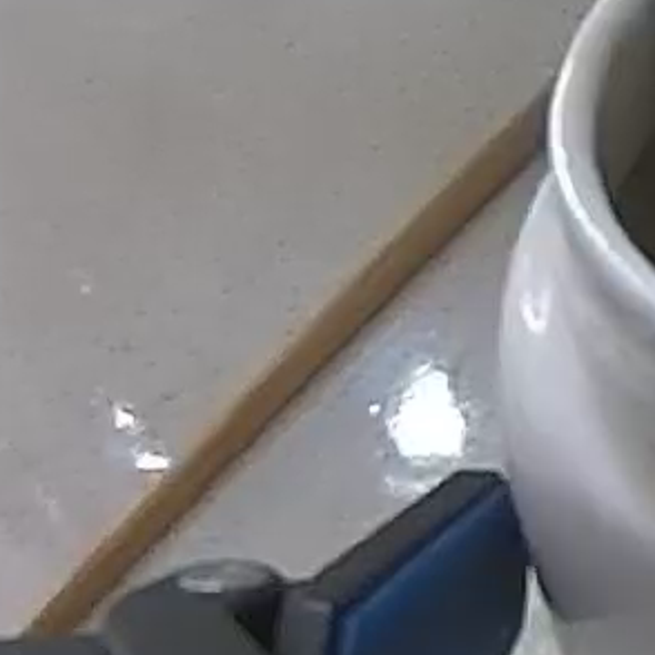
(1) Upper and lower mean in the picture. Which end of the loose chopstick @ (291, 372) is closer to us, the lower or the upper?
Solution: lower
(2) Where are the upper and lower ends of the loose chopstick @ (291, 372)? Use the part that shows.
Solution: (546, 114) and (45, 636)
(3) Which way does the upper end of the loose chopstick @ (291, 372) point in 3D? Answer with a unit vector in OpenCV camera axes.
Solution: x=0.66, y=-0.66, z=0.35
